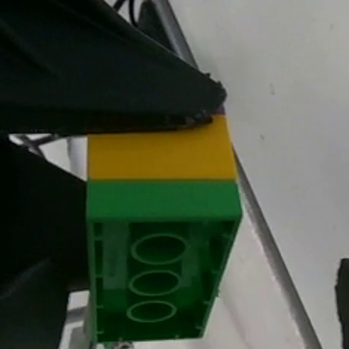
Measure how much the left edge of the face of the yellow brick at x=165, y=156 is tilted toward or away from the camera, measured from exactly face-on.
1° toward the camera
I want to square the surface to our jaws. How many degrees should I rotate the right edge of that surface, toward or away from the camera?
turn it 5° toward the camera
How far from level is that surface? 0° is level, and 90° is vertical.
81°
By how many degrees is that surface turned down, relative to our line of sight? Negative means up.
-41
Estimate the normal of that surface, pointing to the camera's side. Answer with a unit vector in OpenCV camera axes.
(0.02, -0.63, -0.78)
